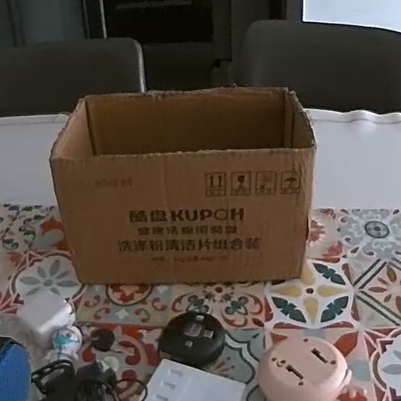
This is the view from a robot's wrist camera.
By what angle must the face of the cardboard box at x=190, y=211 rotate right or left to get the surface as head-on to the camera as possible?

turn it 3 degrees right

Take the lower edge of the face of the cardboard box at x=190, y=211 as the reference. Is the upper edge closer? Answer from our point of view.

yes

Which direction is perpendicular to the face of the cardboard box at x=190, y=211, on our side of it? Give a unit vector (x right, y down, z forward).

[-0.02, 0.59, -0.81]

